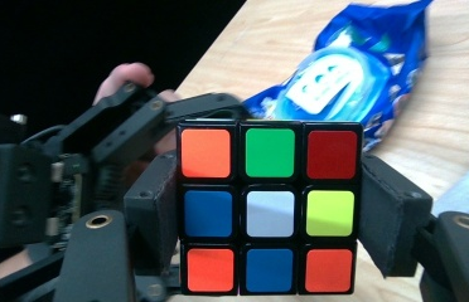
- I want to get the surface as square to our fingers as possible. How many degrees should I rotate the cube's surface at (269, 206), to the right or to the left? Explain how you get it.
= Normal (right, down, forward): x=-0.02, y=0.07, z=-1.00
Fingers: x=0.02, y=-0.29, z=0.96
Result: 0 degrees
